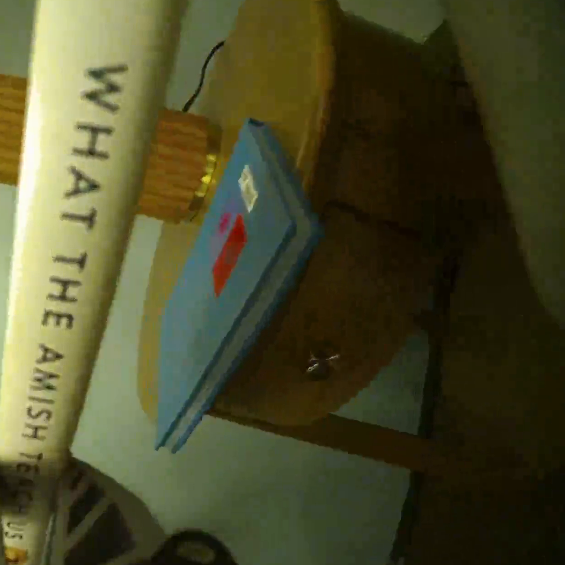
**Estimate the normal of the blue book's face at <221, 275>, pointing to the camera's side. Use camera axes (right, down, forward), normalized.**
(-0.87, -0.26, -0.41)

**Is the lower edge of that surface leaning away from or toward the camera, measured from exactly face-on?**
Toward the camera

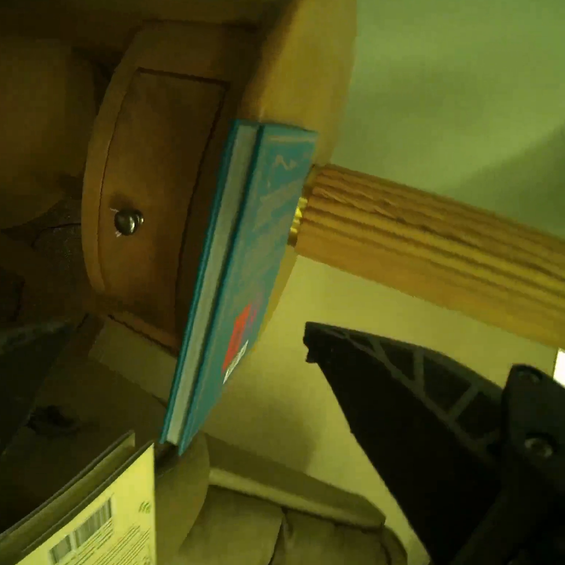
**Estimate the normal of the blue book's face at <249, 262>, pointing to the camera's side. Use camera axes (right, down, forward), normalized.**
(0.93, 0.35, -0.12)

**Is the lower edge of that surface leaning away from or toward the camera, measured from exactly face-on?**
Away from the camera

